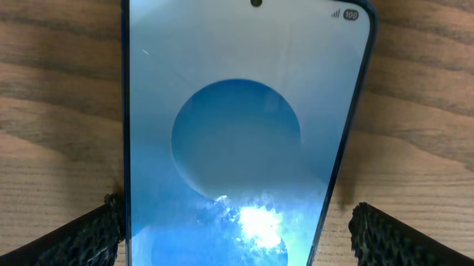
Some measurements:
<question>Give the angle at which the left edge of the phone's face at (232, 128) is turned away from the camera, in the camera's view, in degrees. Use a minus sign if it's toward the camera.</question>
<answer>-2</answer>
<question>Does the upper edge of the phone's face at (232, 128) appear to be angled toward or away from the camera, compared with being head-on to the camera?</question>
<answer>toward the camera</answer>
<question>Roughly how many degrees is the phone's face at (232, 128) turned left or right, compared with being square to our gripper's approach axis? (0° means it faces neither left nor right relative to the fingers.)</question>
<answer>4 deg right</answer>
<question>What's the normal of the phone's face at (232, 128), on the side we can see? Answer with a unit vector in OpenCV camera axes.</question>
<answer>[0.06, 0.29, -0.95]</answer>
